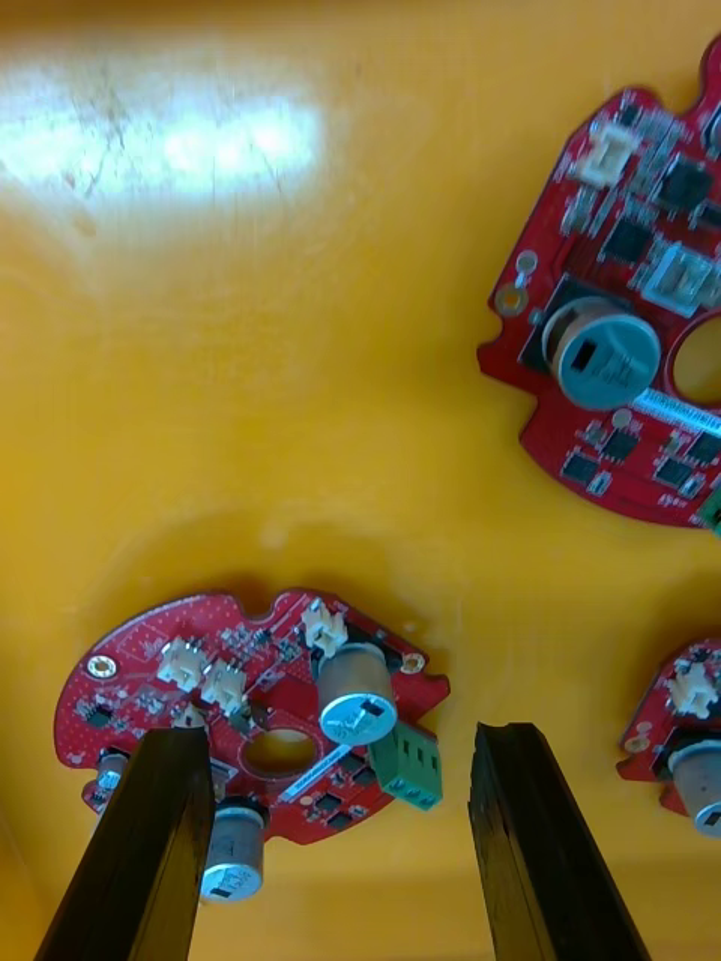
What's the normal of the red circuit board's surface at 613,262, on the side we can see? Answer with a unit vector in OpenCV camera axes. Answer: (-0.07, 0.52, -0.85)
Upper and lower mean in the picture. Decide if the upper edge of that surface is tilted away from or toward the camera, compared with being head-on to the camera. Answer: toward
